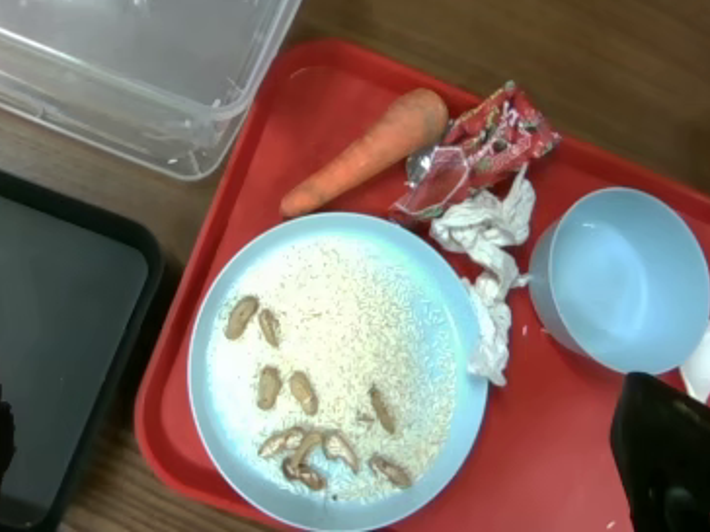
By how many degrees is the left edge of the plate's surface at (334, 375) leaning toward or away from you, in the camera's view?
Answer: 13 degrees toward
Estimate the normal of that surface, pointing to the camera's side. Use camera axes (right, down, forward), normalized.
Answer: x=0.26, y=-0.11, z=-0.96
